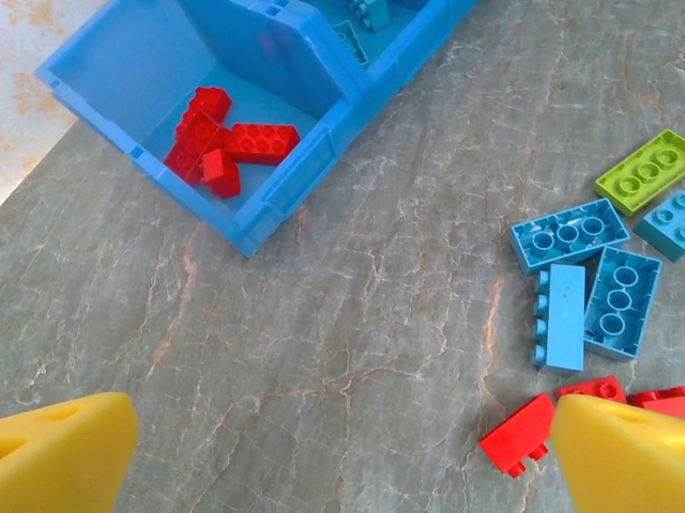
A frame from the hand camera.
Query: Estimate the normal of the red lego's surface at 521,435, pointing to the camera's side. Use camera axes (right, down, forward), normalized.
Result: [-0.22, -0.42, -0.88]
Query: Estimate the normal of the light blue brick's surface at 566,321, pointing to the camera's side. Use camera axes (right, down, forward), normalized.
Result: [-0.26, -0.36, -0.90]
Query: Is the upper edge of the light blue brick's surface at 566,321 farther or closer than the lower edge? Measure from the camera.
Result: Farther
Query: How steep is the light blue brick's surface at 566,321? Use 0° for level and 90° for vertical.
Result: 1°
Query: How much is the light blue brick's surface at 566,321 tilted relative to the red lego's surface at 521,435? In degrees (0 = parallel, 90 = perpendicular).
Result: 4°
